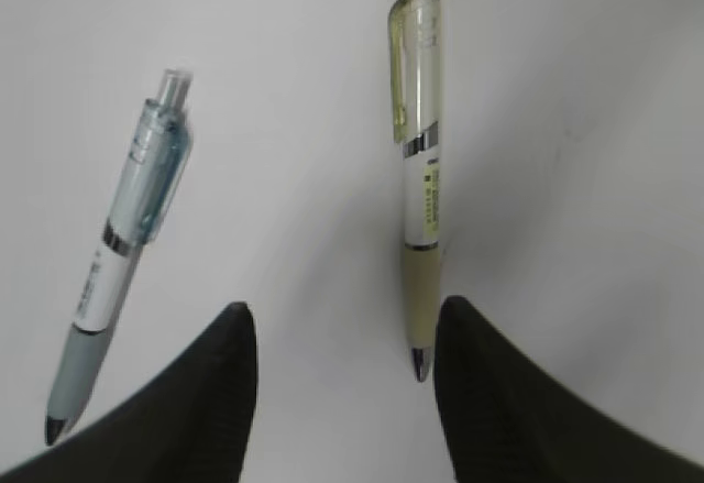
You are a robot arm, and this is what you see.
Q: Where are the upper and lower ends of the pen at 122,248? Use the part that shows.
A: 183,71 and 53,445
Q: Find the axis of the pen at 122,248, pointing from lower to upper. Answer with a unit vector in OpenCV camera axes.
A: x=0.40, y=-0.87, z=-0.27
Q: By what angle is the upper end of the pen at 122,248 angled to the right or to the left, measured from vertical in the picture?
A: Right by 19 degrees
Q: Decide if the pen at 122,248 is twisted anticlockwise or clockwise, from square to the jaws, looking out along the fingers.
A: Clockwise
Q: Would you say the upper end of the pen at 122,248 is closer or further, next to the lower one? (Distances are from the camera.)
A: Closer
